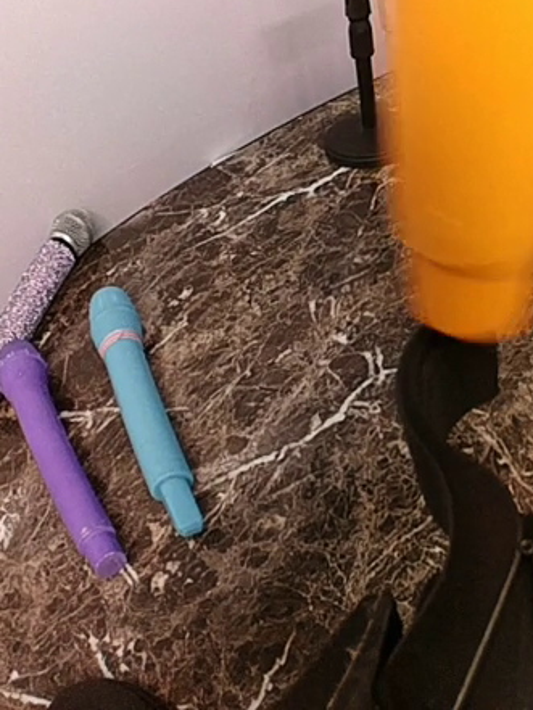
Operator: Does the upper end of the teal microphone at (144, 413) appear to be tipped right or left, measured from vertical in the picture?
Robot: left
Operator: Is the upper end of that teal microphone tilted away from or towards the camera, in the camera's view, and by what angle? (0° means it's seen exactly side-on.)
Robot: away from the camera by 40°
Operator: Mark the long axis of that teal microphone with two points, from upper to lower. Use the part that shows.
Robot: (106, 287) and (194, 535)
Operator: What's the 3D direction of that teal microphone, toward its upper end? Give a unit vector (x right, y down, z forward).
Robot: [-0.40, -0.68, 0.61]
